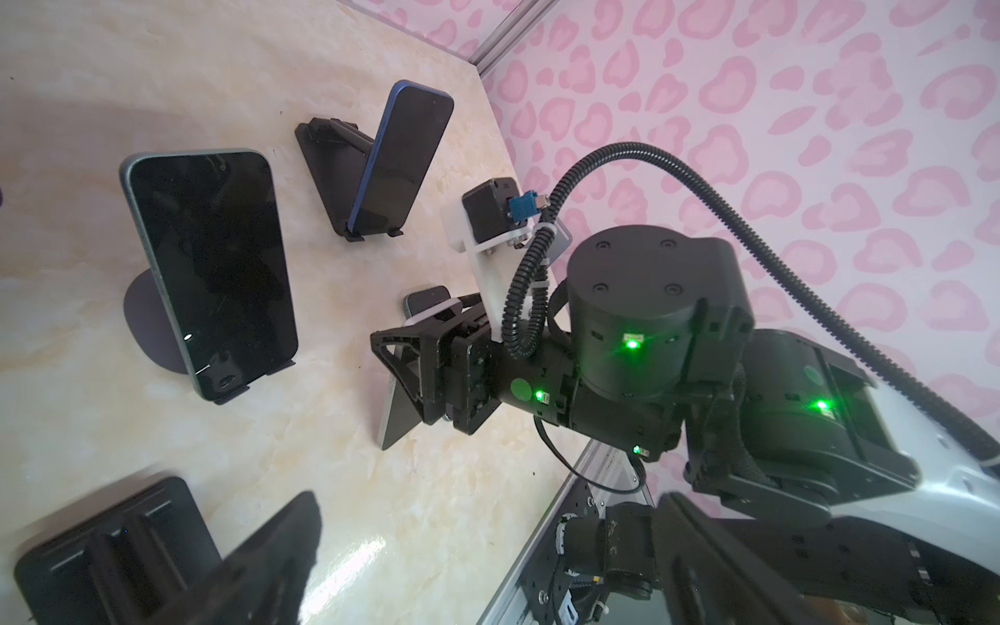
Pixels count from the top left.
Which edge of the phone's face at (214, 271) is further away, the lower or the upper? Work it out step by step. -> Normal (right, down, forward): x=0.88, y=0.34, z=-0.34
Result: The lower edge.
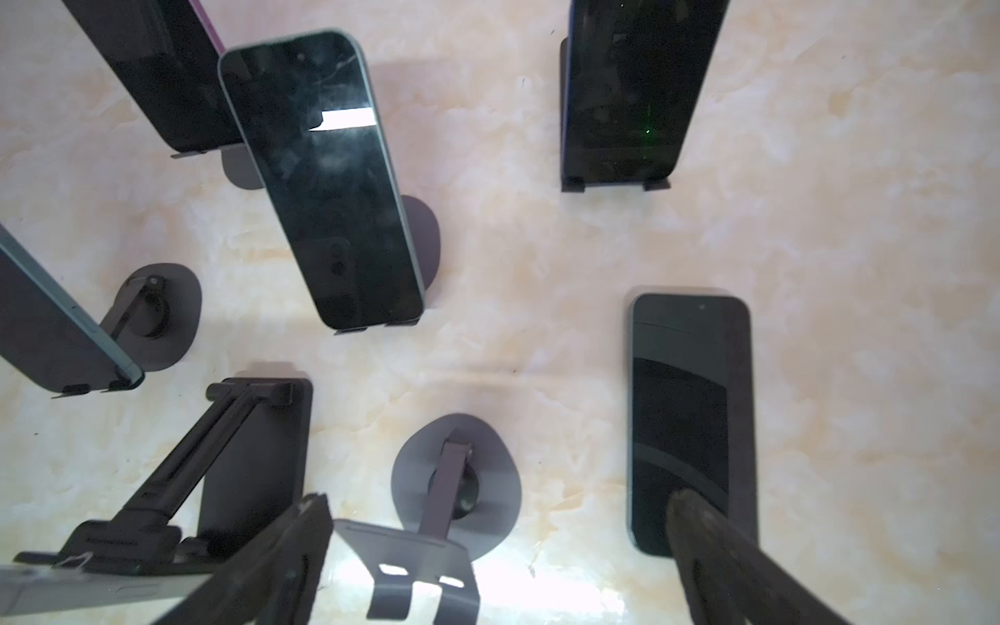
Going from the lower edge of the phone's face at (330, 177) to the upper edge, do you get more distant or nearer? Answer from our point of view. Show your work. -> Normal (right, down, forward): x=0.01, y=0.48, z=-0.88
Result: Nearer.
